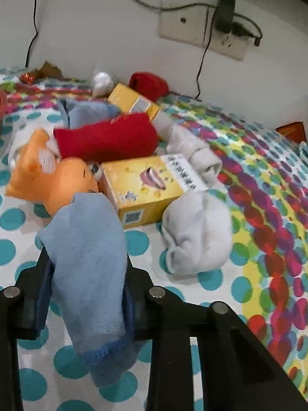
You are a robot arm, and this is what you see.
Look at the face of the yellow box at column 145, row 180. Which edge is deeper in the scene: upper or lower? upper
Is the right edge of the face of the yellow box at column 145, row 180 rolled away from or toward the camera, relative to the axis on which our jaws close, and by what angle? 2 degrees toward
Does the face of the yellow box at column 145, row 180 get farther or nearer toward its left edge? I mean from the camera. nearer
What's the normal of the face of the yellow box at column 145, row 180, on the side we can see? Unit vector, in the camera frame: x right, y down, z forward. [0.22, -0.62, -0.75]
